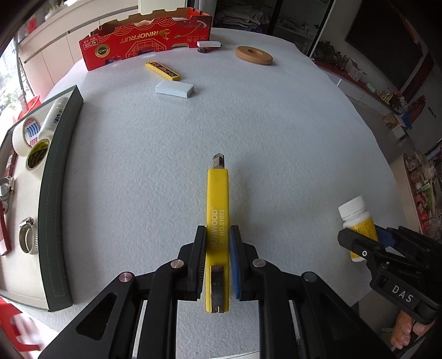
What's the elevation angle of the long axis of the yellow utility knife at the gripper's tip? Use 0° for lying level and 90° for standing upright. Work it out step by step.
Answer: Ends: lower <217, 312>; upper <217, 153>
Axis, upper to lower (right, down, forward): (0.00, 0.91, -0.41)
Up: (0.15, -0.45, -0.88)
Result: 3°.
